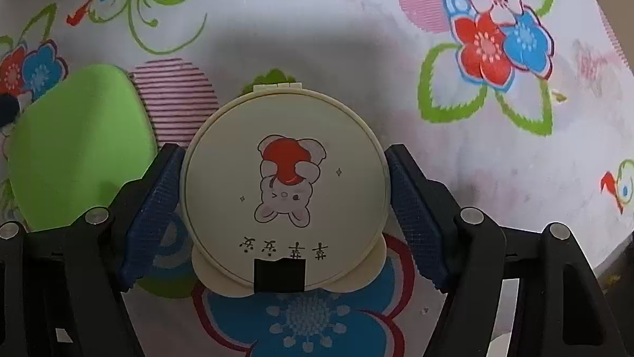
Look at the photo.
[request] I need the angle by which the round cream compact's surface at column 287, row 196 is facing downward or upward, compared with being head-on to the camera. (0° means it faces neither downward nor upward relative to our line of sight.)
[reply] down by 6°
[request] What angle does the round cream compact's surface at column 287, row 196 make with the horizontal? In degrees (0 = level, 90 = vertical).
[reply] 7°
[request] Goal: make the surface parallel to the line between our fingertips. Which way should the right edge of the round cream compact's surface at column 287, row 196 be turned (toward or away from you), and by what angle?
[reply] turn it away from me by 2°
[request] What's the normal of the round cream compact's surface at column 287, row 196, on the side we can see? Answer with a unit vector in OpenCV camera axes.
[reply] x=0.06, y=0.04, z=-1.00
